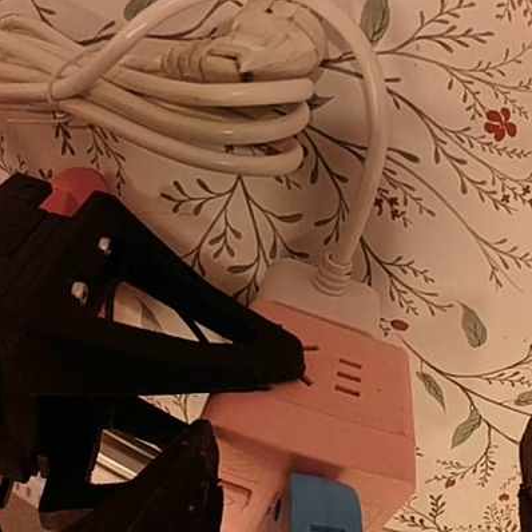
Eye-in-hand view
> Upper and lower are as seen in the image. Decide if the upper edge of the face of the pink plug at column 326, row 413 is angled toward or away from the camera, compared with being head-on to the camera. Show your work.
Normal (right, down, forward): [0.28, -0.80, -0.52]
Result: away
